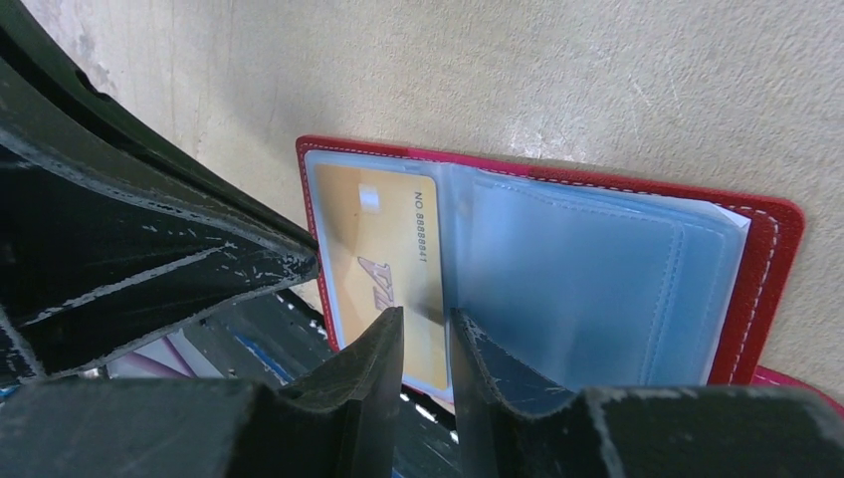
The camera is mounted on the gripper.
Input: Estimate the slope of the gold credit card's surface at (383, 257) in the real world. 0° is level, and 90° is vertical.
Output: 2°
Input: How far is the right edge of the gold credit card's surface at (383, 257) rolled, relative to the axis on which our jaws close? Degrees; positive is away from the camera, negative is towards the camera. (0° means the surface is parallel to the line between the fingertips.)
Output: -36
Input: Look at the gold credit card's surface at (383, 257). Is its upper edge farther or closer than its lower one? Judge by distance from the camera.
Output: closer
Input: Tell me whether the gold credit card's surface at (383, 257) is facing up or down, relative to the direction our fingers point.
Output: up
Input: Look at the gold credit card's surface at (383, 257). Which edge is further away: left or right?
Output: the left edge
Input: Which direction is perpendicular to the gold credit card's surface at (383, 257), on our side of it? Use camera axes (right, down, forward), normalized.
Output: (-0.59, 0.35, -0.73)
